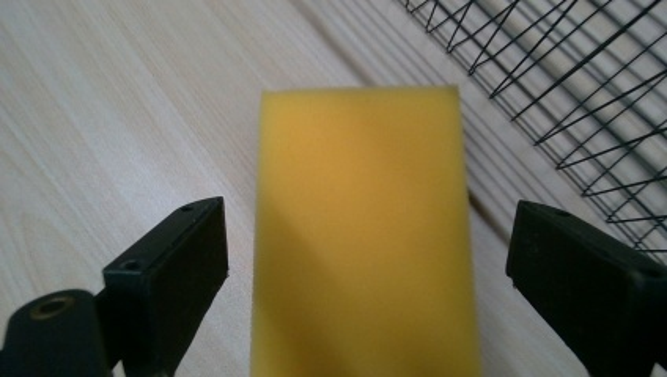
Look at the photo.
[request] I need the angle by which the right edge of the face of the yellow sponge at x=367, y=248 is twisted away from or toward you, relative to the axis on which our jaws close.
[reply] 2 degrees toward
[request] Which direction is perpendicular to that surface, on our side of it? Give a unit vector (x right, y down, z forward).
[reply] x=-0.03, y=-0.17, z=-0.99
